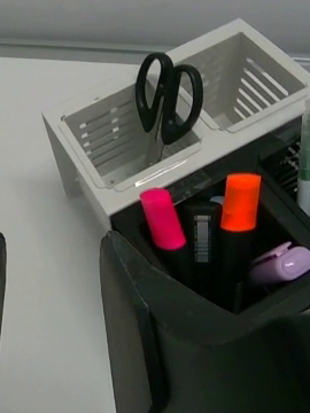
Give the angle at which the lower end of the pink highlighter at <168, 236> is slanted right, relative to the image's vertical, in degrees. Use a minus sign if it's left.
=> 20
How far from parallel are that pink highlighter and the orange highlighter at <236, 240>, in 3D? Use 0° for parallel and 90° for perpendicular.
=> 23 deg.
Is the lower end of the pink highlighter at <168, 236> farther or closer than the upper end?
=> Farther.
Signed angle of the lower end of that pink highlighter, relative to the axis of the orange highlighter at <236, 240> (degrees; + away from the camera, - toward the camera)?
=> 1
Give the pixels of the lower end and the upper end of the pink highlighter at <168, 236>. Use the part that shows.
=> <186, 287> and <151, 188>
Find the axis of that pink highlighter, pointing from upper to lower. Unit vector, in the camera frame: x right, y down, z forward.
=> (0.31, 0.89, 0.35)
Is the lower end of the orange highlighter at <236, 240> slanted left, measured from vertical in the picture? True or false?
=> True.
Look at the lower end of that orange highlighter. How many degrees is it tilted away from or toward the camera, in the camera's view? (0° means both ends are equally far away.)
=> Away from the camera by 23 deg.
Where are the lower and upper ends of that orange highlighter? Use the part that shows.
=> <225, 310> and <246, 173>
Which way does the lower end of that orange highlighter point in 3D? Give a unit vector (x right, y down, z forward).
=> (-0.09, 0.94, 0.34)
